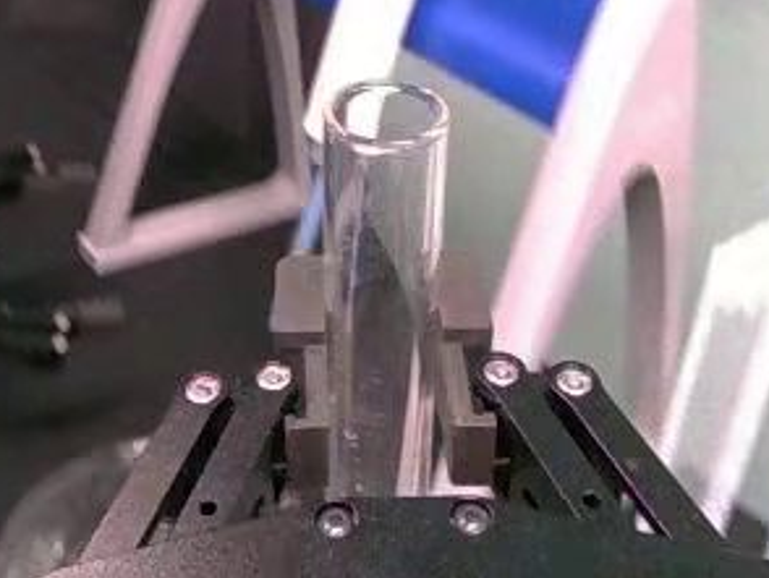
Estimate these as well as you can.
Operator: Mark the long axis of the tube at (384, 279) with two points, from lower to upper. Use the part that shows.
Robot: (379, 498) and (389, 82)
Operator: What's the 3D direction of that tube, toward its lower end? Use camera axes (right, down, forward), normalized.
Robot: x=-0.03, y=0.85, z=0.52
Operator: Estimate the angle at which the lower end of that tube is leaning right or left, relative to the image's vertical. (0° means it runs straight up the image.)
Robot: Left by 1 deg.
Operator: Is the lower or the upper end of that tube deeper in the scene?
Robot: The lower end.
